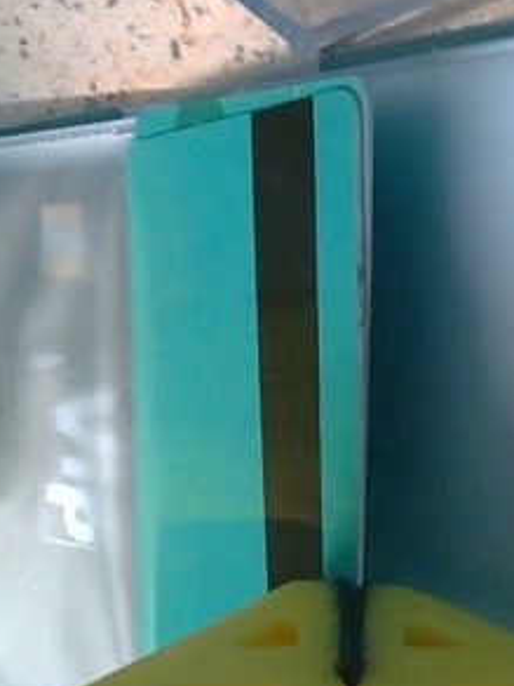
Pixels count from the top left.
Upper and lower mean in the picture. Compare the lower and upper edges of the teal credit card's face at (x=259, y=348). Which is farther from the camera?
lower
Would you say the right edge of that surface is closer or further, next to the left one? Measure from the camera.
closer
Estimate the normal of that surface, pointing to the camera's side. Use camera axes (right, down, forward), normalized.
[-0.67, 0.11, -0.73]
